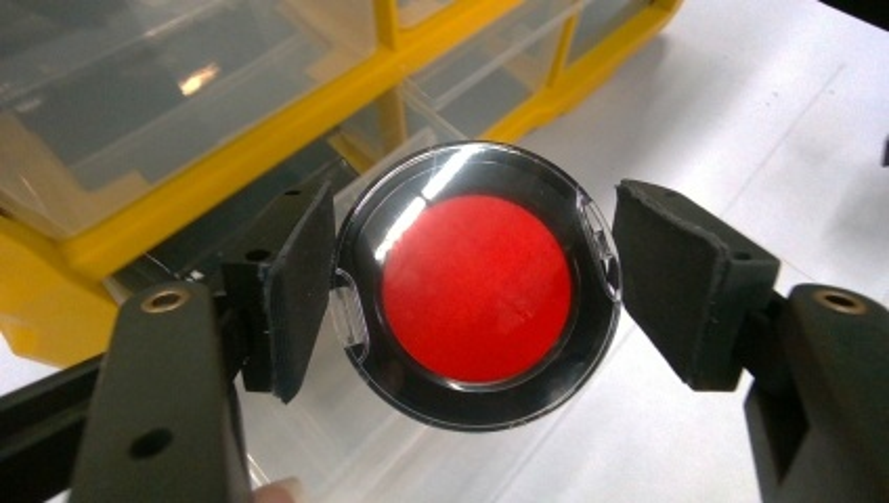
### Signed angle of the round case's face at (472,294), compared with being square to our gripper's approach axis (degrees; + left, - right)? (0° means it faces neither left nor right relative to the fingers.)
-1

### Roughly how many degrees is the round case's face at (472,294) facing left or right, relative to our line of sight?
4° right

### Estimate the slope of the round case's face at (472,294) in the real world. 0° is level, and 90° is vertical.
17°

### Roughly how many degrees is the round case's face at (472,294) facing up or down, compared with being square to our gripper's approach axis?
27° up

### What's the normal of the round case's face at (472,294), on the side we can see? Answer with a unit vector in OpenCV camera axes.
[0.01, -0.17, -0.98]

